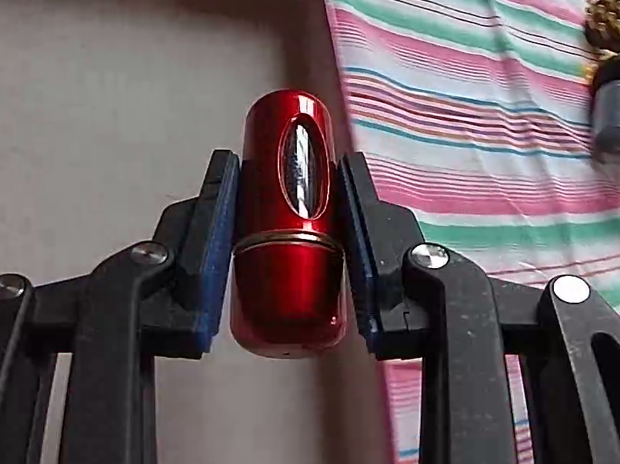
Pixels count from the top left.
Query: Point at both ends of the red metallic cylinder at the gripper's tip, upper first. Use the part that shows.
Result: [289, 88] and [285, 356]
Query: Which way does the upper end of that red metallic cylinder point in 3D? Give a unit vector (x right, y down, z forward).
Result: (-0.01, -0.91, 0.42)
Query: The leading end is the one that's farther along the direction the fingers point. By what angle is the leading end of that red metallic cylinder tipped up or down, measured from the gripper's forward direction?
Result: 27° up
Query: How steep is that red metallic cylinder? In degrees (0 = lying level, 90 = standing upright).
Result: 7°
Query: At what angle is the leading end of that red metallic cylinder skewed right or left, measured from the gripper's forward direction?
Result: 1° right
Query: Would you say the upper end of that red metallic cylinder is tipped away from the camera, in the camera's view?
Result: yes
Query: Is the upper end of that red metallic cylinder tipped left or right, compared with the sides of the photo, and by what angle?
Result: 1° right
